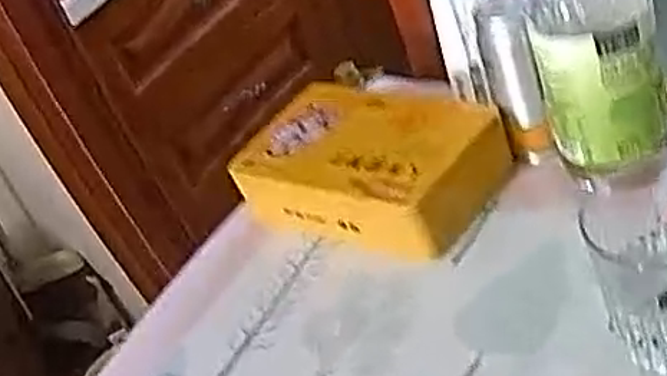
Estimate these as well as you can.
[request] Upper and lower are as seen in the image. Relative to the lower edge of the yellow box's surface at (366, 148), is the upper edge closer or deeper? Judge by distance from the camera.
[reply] Deeper.
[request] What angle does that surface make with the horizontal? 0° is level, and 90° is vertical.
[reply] 0 deg.
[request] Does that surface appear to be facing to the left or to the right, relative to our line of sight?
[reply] Left.
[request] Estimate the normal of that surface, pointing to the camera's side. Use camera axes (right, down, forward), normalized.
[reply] (-0.38, -0.74, -0.55)
